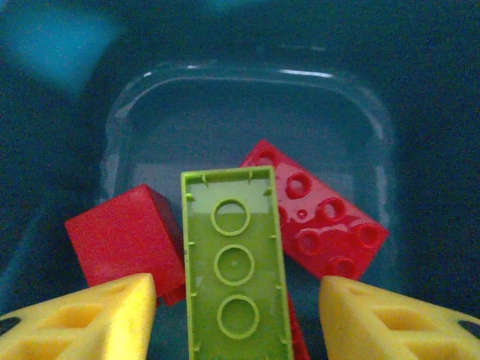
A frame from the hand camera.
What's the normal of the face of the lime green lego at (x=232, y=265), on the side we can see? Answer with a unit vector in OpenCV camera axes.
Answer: [0.02, -0.22, -0.98]
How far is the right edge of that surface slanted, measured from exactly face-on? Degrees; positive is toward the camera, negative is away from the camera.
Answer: 0
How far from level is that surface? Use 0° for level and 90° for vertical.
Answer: 2°
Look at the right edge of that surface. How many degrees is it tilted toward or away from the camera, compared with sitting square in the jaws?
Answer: away by 1°
